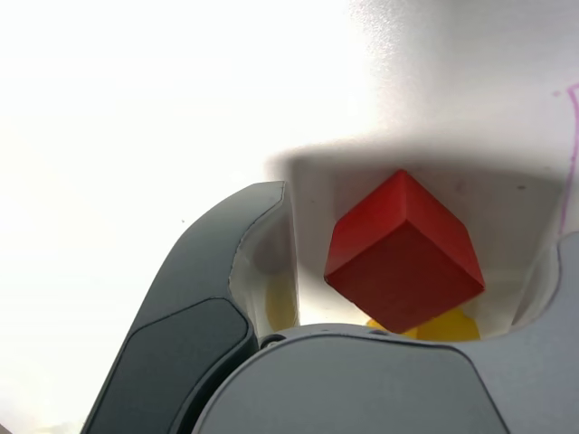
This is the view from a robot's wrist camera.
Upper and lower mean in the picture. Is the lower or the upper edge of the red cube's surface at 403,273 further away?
the lower edge
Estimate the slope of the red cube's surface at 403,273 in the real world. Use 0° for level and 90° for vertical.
7 deg
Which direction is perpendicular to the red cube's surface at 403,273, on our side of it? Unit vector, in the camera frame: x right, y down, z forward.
x=-0.14, y=0.47, z=-0.87
